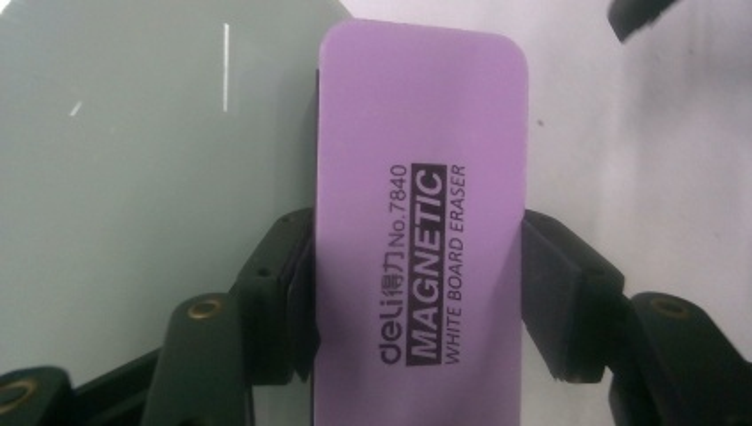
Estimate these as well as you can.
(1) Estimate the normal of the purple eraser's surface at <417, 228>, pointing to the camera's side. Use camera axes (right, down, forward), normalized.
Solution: x=0.15, y=-0.01, z=-0.99
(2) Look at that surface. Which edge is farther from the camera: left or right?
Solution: The right edge.
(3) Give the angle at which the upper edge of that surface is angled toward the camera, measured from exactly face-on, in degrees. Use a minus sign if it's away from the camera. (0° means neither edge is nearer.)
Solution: 2
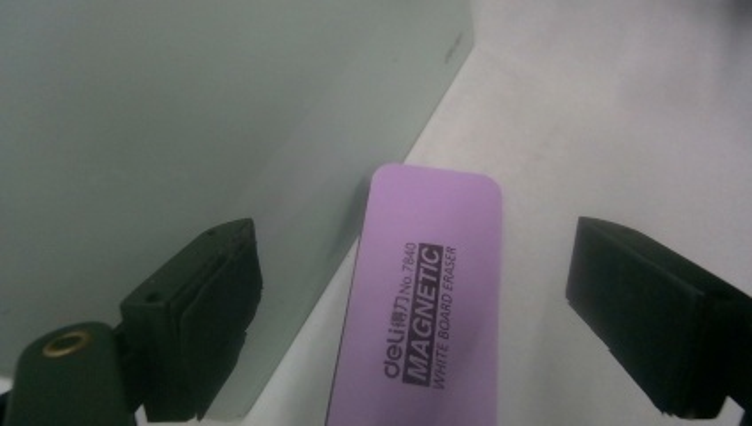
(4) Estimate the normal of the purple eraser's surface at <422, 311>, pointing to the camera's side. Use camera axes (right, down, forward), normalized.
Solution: x=0.02, y=-0.42, z=-0.91
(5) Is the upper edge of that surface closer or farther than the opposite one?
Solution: Farther.
